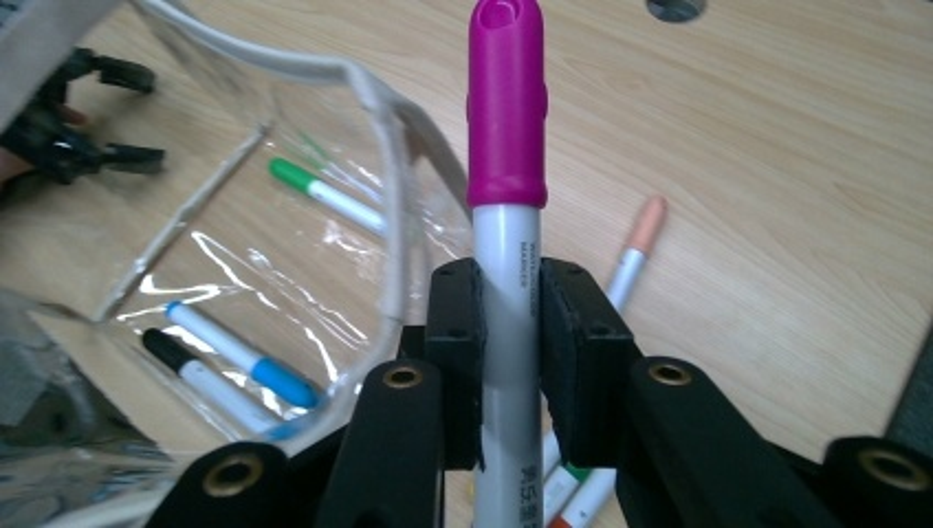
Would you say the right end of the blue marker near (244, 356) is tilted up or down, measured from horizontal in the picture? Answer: down
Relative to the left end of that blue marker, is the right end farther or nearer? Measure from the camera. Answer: nearer
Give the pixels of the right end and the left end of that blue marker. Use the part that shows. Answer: (315, 403) and (168, 305)
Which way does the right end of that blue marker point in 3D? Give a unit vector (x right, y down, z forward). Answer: (0.86, 0.45, -0.24)
